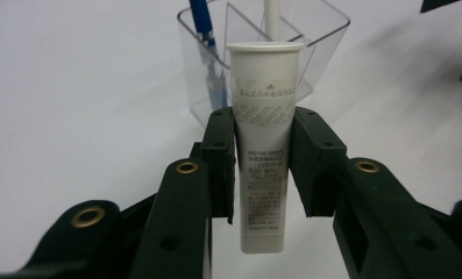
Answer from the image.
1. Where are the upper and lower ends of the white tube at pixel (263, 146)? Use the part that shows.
(261, 42) and (264, 253)
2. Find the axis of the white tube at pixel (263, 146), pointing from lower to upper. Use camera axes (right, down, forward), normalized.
(-0.05, -0.94, -0.34)
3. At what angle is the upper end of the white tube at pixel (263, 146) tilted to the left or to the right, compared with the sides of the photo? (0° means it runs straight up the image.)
left by 1°
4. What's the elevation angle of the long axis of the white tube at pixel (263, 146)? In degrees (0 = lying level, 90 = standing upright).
48°
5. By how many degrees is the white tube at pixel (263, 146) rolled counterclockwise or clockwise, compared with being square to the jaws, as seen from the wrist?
CCW by 2°
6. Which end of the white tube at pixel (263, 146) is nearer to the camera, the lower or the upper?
upper
